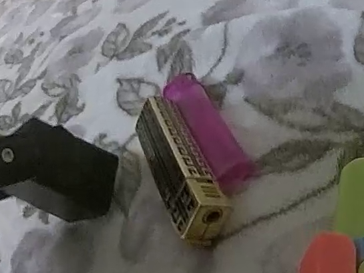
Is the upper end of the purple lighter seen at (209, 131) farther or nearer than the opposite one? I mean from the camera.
farther
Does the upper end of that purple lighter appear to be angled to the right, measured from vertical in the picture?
nope
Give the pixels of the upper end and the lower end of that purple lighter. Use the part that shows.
(176, 77) and (244, 185)
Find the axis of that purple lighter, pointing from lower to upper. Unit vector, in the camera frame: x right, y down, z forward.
(-0.34, -0.58, 0.74)
